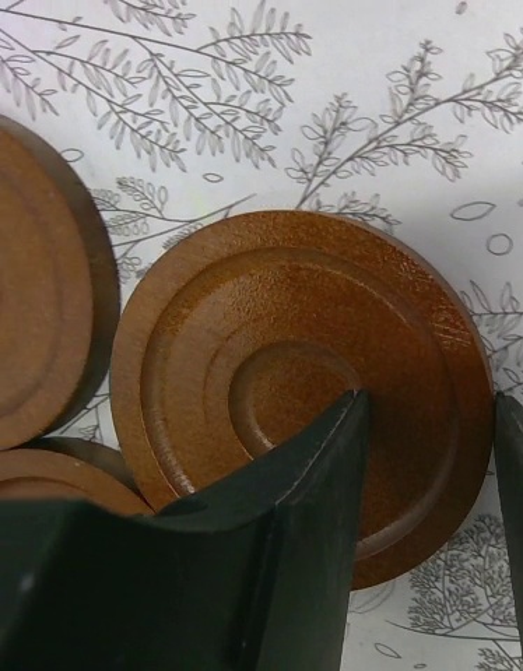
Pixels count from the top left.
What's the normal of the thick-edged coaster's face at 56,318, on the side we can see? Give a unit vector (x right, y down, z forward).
[-0.53, 0.14, -0.84]

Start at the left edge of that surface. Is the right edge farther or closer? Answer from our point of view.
Closer.

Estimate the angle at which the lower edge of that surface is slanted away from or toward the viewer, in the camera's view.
10° away.

